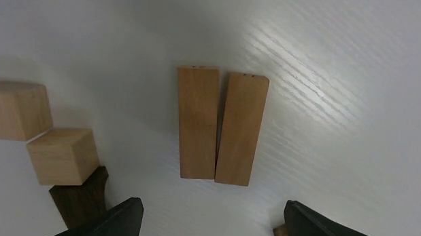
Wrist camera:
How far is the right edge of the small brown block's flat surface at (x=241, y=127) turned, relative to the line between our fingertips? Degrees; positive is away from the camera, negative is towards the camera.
-1
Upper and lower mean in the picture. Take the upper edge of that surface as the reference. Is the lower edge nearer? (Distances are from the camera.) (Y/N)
N
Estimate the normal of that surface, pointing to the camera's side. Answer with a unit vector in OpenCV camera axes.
[-0.02, 0.27, -0.96]
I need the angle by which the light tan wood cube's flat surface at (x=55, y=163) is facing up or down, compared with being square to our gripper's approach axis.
up by 23°
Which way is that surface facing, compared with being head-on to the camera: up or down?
down
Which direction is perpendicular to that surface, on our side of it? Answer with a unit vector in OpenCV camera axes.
[-0.01, 0.28, -0.96]
